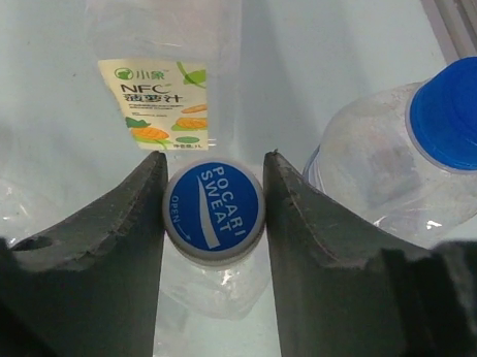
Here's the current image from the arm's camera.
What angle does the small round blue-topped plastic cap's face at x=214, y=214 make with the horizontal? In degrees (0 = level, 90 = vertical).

11°.

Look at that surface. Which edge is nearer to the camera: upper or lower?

The lower edge.

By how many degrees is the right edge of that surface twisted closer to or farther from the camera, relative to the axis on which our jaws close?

2° farther from the camera.

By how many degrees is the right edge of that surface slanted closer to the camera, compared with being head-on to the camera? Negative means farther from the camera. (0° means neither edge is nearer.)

-1

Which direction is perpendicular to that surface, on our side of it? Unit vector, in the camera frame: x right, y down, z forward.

x=0.07, y=-0.41, z=-0.91

